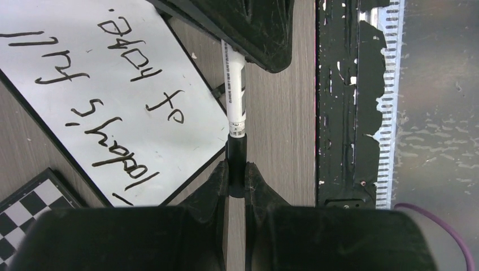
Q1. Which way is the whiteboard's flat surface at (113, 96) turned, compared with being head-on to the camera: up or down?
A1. up

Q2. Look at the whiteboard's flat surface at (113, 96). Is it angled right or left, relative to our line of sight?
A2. right

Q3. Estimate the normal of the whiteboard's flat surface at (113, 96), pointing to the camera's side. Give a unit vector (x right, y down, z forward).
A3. (0.65, -0.28, -0.71)

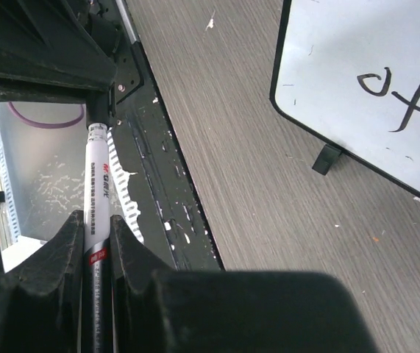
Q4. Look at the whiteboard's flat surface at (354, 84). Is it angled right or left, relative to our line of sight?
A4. left

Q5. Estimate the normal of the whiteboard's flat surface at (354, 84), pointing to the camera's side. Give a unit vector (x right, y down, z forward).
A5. (-0.73, 0.61, -0.32)

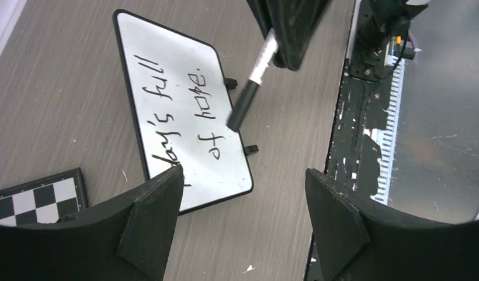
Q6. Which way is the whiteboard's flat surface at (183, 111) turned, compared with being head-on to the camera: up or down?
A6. up

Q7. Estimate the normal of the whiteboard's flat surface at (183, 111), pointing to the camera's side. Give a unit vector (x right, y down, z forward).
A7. (0.75, -0.32, -0.58)

